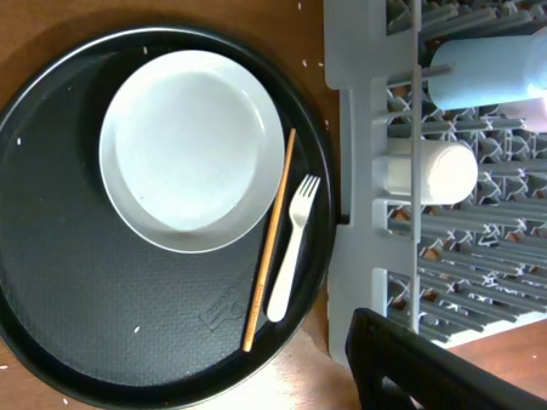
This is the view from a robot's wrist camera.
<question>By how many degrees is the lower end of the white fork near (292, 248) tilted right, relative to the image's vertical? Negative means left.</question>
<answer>-13</answer>
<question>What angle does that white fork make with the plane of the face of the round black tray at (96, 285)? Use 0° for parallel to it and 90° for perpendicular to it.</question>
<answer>0°</answer>
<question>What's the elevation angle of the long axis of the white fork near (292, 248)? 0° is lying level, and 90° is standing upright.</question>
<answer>1°</answer>
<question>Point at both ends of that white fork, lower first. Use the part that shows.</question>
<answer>(274, 322) and (310, 175)</answer>
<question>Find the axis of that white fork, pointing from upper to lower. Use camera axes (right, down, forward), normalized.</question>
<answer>x=-0.23, y=0.97, z=-0.04</answer>
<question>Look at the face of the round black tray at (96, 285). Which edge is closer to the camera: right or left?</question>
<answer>the left edge</answer>
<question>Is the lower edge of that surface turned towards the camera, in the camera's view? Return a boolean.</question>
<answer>false</answer>
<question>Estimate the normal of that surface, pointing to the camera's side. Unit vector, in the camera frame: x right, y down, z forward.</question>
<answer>x=0.56, y=0.11, z=-0.82</answer>
